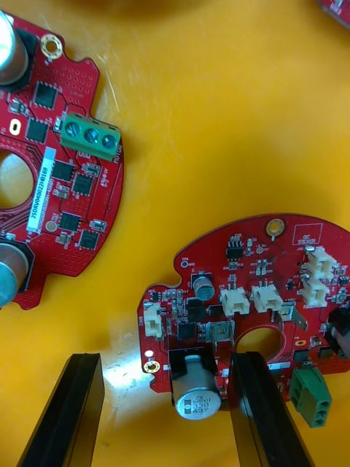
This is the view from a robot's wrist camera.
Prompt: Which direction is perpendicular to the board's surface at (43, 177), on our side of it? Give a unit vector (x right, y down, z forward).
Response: x=0.25, y=0.28, z=-0.93

